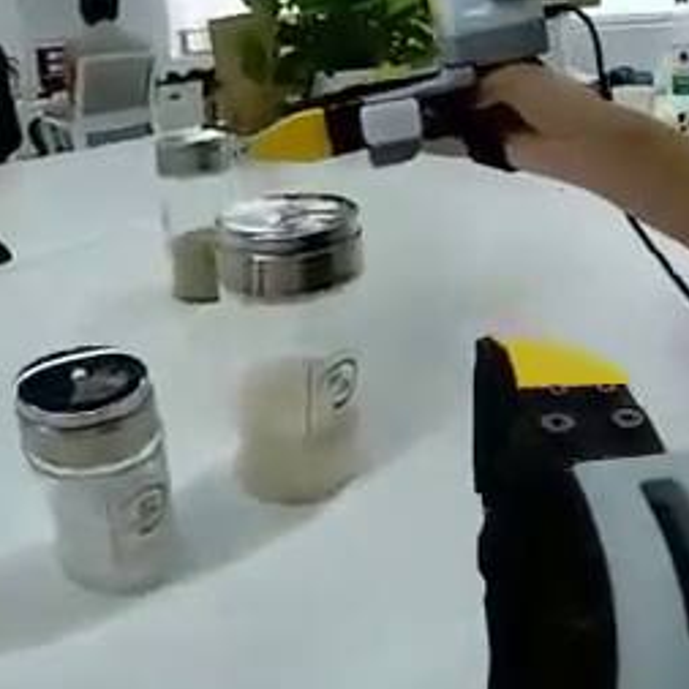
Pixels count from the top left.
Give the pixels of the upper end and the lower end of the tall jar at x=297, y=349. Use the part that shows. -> x=287, y=193 and x=302, y=502
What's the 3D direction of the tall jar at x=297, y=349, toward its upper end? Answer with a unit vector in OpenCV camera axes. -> [-0.04, -0.89, -0.45]
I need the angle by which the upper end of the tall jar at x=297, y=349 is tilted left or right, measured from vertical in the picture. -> left by 3°
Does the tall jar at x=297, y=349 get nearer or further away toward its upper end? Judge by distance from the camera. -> nearer
